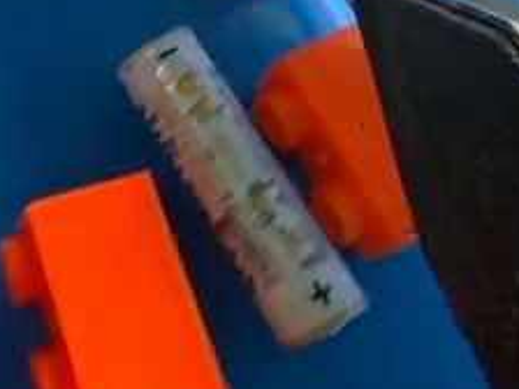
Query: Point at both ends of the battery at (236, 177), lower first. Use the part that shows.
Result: (330, 333) and (154, 40)
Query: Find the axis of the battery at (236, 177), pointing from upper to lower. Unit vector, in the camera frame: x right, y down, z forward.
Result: x=0.50, y=0.87, z=0.02
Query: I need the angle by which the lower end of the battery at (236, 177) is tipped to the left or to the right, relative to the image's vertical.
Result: Right by 31 degrees.
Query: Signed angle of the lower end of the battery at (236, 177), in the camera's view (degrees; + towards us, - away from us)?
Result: 0
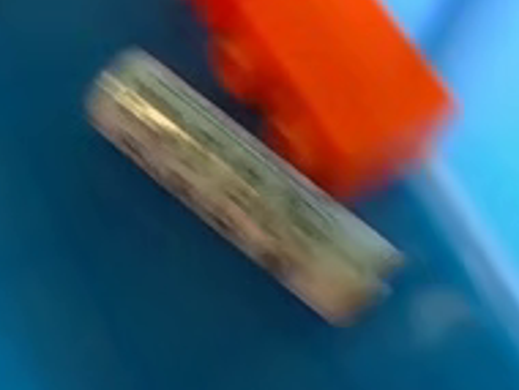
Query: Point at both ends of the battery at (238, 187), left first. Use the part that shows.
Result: (101, 72) and (376, 304)
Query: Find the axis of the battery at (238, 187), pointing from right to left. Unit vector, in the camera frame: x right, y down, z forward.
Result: x=-0.75, y=-0.63, z=0.20
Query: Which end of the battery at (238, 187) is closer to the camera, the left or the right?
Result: Right.
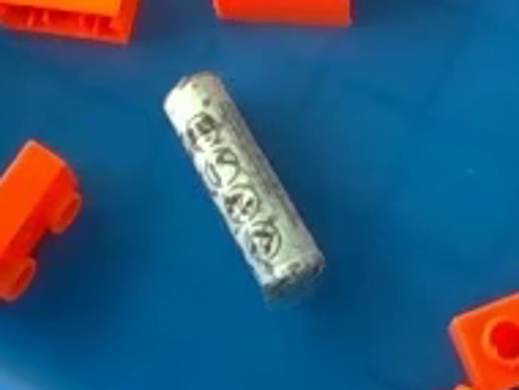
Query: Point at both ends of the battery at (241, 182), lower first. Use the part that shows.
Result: (299, 289) and (186, 79)
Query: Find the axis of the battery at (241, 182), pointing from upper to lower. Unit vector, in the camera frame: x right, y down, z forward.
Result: x=0.47, y=0.84, z=-0.29
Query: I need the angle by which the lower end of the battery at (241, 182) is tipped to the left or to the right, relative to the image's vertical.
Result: Right by 28 degrees.
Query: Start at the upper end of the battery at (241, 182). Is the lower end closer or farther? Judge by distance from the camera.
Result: Closer.
